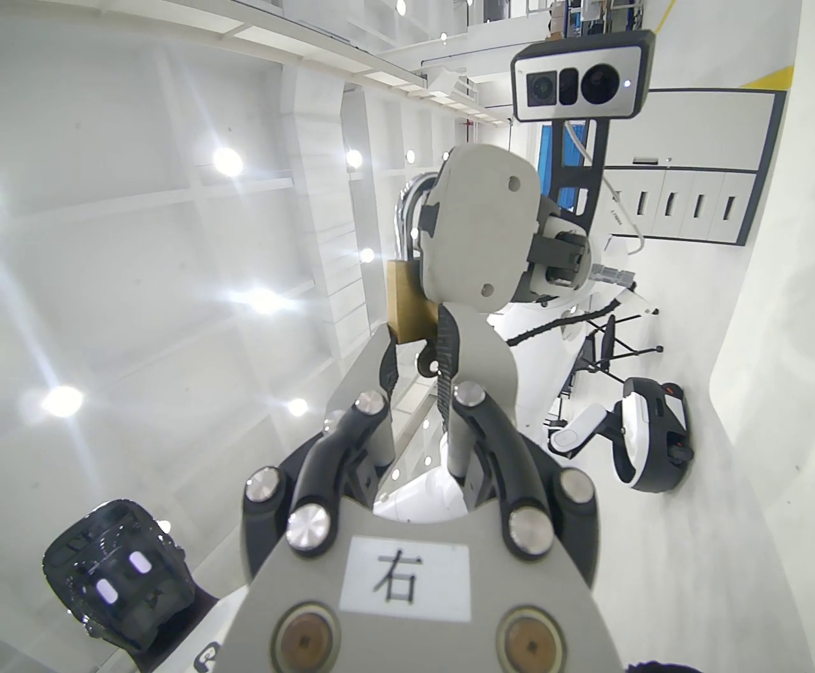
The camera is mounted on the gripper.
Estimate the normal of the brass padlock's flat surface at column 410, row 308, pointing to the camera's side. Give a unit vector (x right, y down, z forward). (0.30, 0.32, -0.90)
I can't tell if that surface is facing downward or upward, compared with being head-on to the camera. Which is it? Down.
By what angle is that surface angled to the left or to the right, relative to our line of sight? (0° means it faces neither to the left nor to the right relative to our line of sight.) Right by 19 deg.
